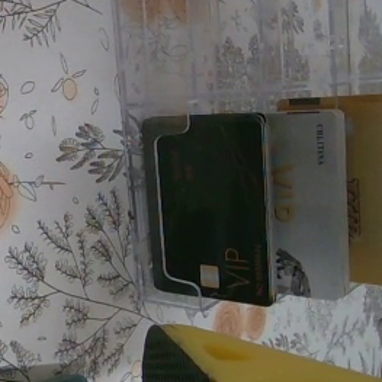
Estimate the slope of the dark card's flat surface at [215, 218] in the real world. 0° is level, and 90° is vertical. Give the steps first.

Normal (right, down, forward): (-0.21, 0.25, -0.95)
Up: (0.87, 0.08, -0.48)
Result: 73°

